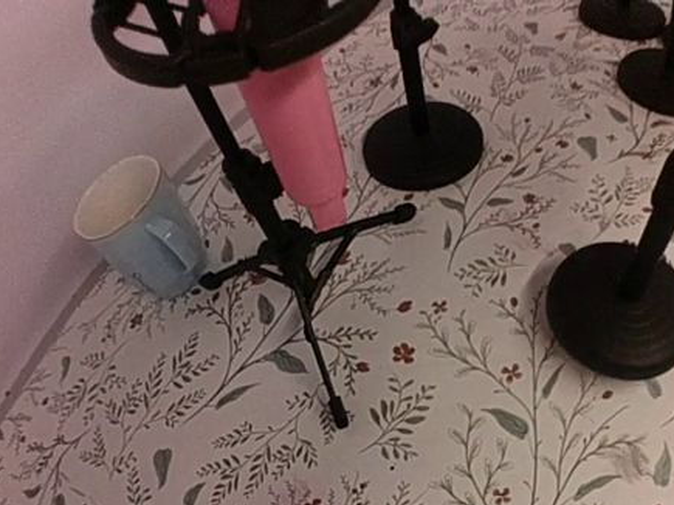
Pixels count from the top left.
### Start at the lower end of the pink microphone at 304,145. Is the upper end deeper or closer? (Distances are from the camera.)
Closer

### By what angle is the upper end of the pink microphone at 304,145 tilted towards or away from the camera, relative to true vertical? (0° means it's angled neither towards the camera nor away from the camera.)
7° towards

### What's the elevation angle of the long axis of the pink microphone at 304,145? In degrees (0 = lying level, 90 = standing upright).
83°

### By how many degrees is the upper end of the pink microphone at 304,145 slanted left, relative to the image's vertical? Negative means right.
19

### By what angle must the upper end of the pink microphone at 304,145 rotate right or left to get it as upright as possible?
Turn it 2° left

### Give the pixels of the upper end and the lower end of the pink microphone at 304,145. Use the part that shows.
277,63 and 333,226

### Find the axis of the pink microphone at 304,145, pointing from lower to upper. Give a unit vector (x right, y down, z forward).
x=-0.20, y=-0.50, z=-0.84

